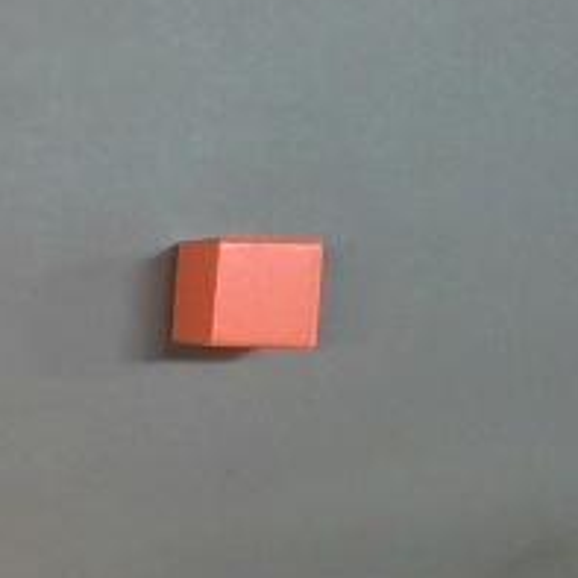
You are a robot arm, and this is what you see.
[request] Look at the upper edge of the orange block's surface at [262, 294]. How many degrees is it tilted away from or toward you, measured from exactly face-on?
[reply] 2 deg away from me
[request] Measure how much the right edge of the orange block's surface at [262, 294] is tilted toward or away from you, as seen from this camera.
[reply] 25 deg away from me
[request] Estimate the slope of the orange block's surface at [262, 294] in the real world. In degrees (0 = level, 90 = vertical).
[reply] 3 deg
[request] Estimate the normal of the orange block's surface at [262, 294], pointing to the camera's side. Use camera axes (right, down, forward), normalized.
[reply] [0.43, -0.04, -0.90]
